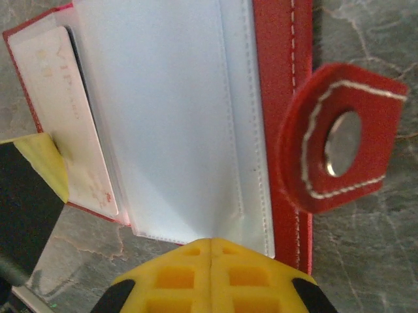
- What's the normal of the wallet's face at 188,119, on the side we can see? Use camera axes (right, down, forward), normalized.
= x=-0.47, y=0.34, z=-0.82
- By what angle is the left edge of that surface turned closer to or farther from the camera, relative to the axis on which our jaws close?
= 28° farther.
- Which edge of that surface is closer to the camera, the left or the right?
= Right.
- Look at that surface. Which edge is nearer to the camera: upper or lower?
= Upper.
